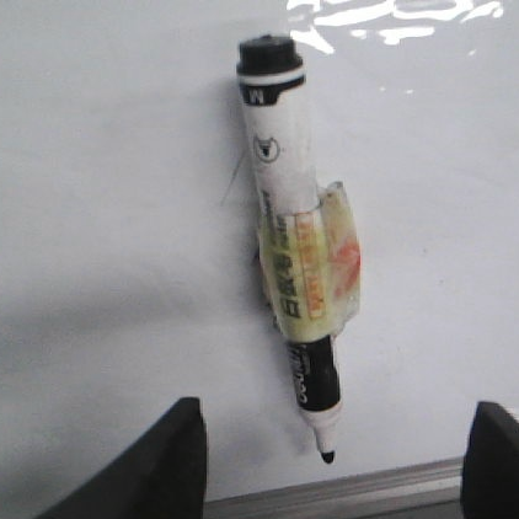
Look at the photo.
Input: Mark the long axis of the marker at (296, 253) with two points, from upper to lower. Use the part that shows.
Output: (266, 36) and (325, 463)
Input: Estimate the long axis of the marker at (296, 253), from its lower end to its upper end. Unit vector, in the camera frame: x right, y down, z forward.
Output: [-0.15, -0.85, -0.50]
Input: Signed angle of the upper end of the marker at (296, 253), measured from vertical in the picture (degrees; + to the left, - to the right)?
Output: 8
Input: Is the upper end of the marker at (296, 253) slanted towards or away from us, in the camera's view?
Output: towards
